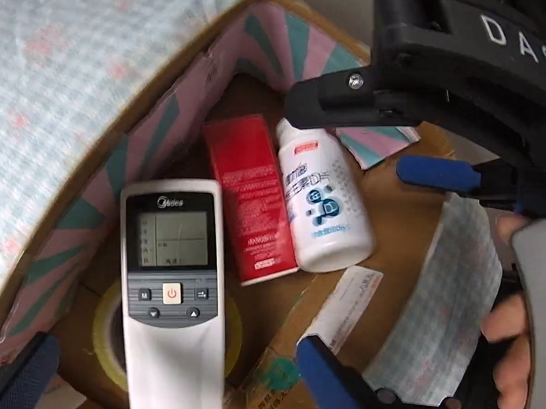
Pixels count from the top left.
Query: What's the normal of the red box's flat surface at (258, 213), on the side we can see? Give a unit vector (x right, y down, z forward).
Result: [0.39, -0.10, -0.91]
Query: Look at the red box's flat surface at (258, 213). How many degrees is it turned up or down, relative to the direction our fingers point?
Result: Up by 11 degrees
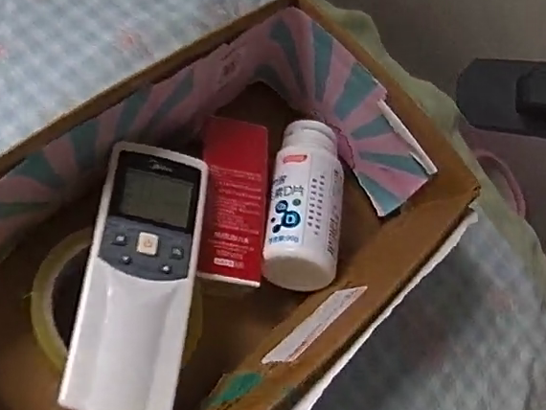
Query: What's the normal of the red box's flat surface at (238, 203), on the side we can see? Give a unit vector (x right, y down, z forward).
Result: [0.38, -0.35, -0.86]
